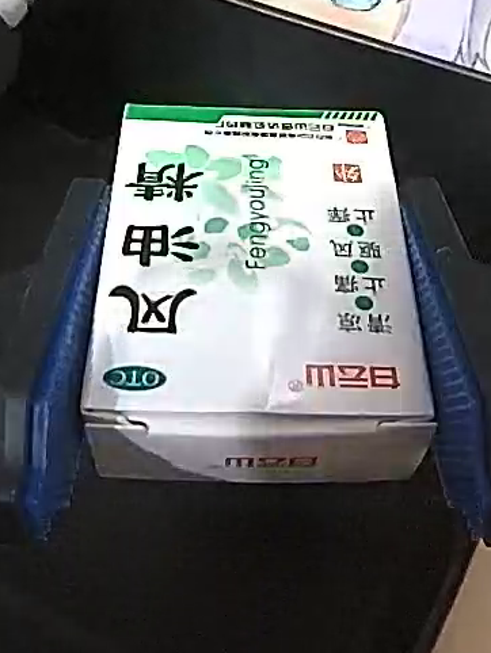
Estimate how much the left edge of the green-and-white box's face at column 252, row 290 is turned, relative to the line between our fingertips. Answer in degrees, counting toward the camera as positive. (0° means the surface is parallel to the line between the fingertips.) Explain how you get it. Normal (right, down, forward): (0.04, -0.55, -0.84)
Line between the fingertips: (1.00, 0.00, 0.00)
Result: 2
